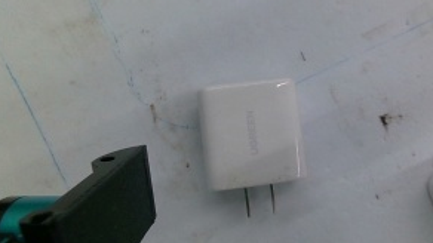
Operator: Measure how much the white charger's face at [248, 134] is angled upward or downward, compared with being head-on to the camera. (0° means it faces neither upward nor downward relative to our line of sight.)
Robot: Upward by 9°
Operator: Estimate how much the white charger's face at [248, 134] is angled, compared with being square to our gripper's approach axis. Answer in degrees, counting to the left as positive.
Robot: -4
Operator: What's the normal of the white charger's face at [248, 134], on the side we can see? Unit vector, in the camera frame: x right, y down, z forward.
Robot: x=-0.11, y=-0.19, z=-0.97
